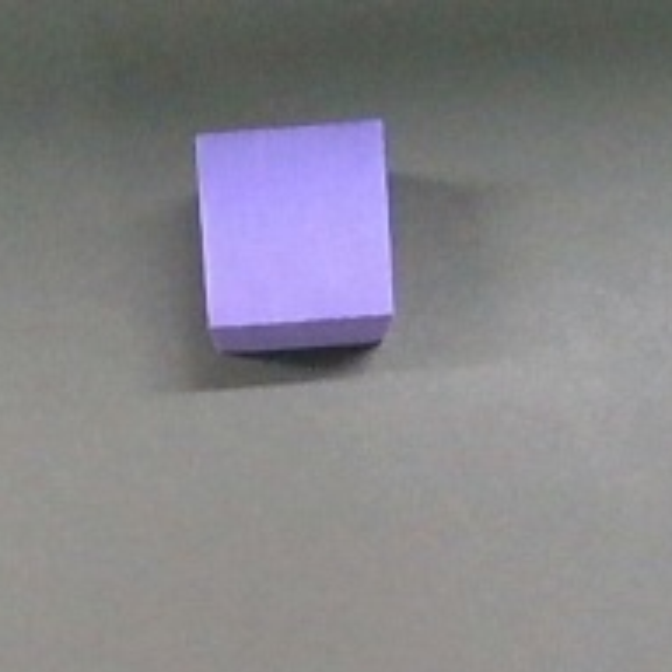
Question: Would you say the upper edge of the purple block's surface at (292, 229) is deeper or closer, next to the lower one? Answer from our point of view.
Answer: deeper

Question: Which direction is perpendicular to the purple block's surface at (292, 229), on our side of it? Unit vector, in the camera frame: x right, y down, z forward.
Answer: (0.02, -0.16, -0.99)

